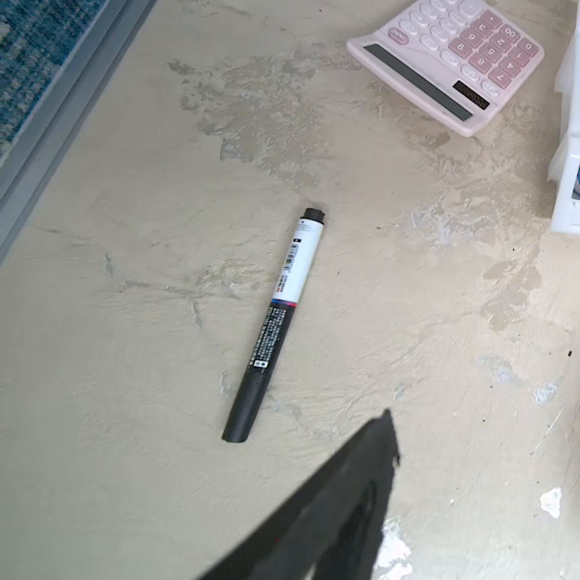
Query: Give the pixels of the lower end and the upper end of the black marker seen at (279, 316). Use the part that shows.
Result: (233, 442) and (317, 209)
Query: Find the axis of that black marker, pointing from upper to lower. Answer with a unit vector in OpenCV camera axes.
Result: x=-0.28, y=0.96, z=-0.08
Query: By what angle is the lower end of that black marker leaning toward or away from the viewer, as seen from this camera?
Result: toward by 2°
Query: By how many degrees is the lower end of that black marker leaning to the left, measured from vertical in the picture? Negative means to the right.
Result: 20
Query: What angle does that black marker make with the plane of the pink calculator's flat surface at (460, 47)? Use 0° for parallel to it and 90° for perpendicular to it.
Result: 8°
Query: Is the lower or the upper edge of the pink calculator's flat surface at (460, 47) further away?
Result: upper
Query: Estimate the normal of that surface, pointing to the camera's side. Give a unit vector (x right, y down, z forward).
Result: x=-0.19, y=-0.28, z=-0.94
